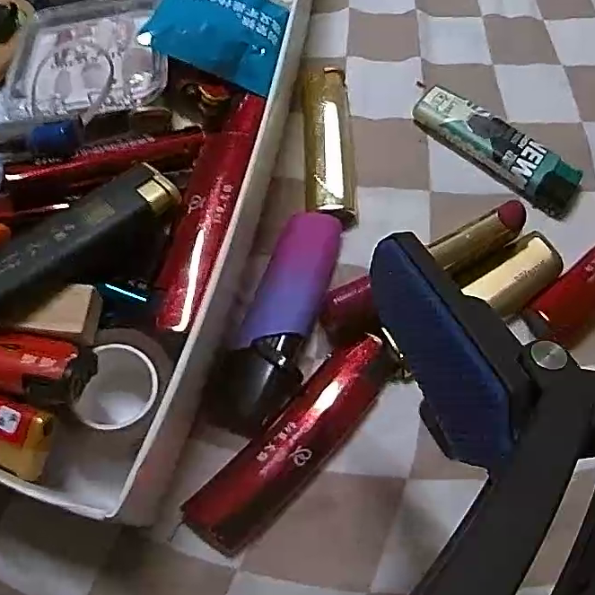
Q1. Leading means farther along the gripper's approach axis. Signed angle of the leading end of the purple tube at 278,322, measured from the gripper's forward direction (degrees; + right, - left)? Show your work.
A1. Ends: upper 319,211; lower 232,430
Axis, lower to upper (right, down, forward): x=0.30, y=-0.86, z=0.42
Fingers: x=-0.25, y=-0.61, z=0.75
Result: 30

